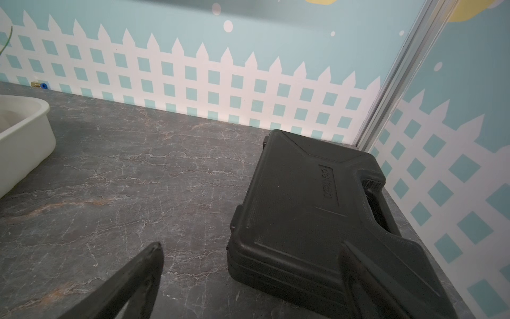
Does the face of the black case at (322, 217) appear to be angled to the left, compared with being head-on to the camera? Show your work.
Normal (right, down, forward): (0.16, -0.79, -0.59)
Result: no
